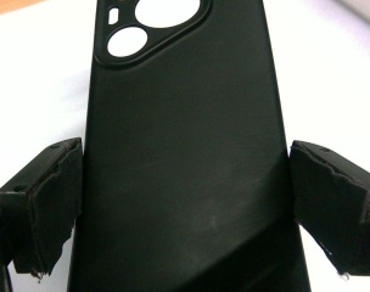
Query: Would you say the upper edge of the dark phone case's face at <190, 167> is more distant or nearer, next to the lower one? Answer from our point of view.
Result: more distant
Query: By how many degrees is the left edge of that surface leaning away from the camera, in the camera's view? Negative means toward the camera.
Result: -6
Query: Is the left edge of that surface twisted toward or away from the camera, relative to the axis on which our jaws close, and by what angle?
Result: 0°
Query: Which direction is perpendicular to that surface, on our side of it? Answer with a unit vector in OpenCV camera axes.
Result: (0.09, -0.24, -0.97)
